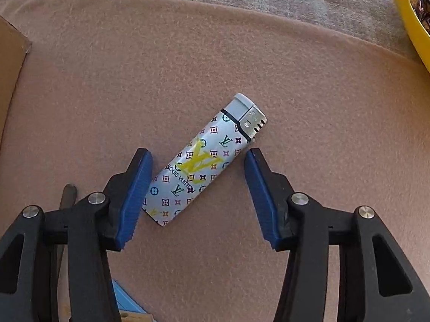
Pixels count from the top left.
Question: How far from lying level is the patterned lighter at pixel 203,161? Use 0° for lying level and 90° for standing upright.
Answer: 0 degrees

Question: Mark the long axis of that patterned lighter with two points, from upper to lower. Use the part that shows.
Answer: 255,104 and 149,215

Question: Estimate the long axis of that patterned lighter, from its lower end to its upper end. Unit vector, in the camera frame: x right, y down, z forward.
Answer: [0.68, -0.73, 0.02]

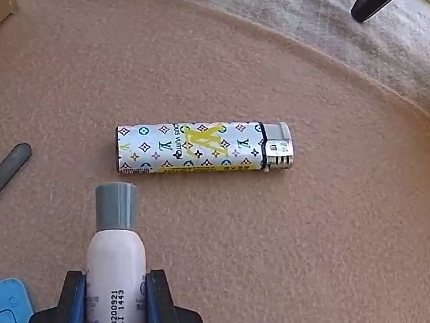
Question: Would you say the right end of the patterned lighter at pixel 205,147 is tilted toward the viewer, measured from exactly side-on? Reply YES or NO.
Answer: NO

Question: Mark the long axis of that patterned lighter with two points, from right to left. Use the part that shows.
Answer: 293,145 and 117,151

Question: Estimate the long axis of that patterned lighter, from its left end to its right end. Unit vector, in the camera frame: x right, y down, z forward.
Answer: [0.97, -0.04, 0.22]

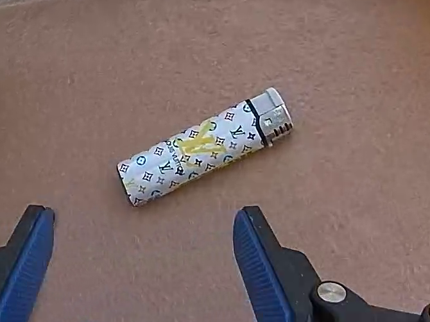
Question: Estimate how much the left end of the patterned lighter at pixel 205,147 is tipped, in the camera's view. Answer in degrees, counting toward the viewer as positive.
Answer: 0

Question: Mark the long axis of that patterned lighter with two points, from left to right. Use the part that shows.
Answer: 122,187 and 287,106

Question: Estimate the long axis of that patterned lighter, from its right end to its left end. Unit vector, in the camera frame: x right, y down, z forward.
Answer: [-0.90, 0.43, 0.00]

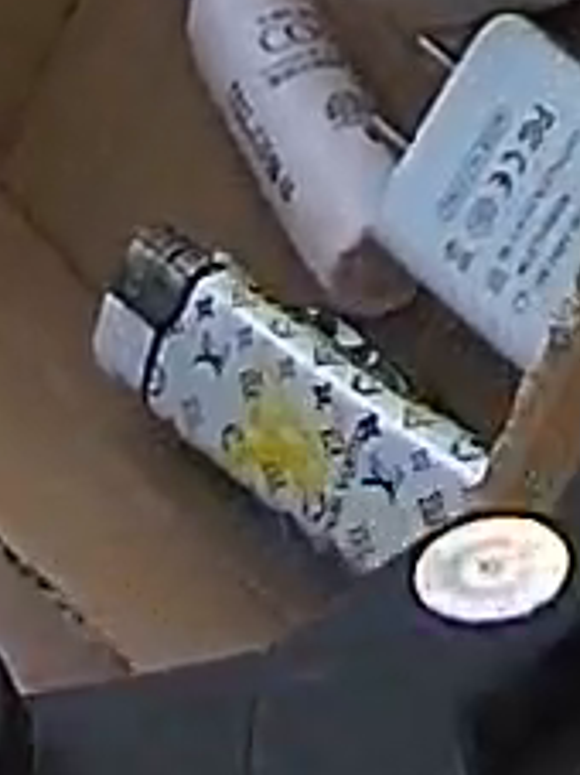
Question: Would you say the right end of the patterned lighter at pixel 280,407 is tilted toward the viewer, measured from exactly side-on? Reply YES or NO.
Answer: YES

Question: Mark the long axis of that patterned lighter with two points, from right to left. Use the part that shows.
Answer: 454,535 and 111,272

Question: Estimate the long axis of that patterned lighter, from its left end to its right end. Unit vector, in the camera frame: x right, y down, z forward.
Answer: [0.59, 0.42, -0.69]

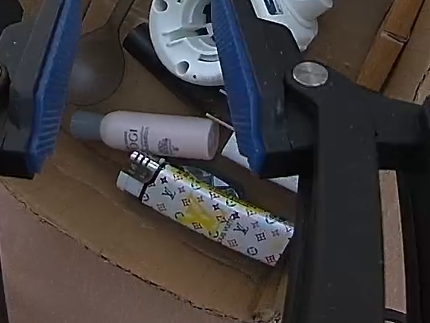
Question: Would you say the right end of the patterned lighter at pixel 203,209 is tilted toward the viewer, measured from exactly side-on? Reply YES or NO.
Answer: YES

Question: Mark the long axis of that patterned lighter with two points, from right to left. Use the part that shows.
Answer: 286,247 and 123,165

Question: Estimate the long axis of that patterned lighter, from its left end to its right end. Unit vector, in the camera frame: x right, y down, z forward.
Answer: [0.87, 0.46, -0.19]

